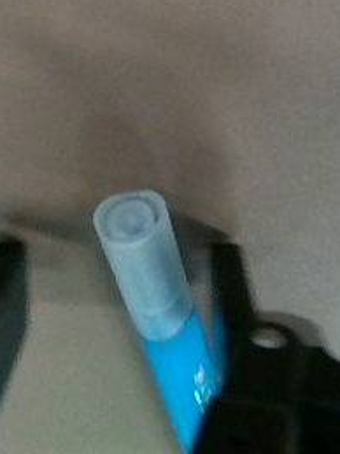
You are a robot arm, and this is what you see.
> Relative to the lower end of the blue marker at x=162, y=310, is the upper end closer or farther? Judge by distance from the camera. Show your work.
Ends: upper x=121, y=193; lower x=208, y=442
Axis, lower to upper (right, down, forward): (-0.24, -0.73, -0.63)
Result: closer
